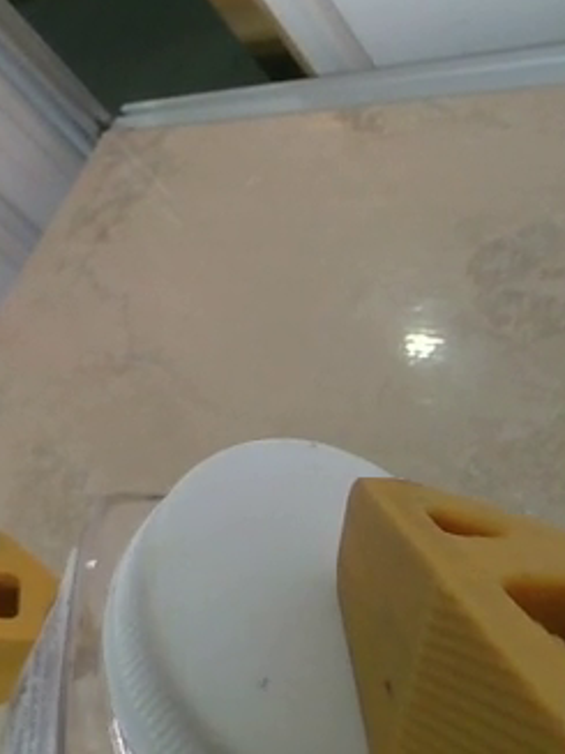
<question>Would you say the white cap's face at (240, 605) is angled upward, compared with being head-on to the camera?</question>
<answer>Yes</answer>
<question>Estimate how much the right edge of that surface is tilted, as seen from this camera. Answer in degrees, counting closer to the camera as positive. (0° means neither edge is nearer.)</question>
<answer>5</answer>
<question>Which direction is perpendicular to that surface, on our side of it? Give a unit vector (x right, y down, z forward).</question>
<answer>x=-0.05, y=-0.57, z=-0.82</answer>
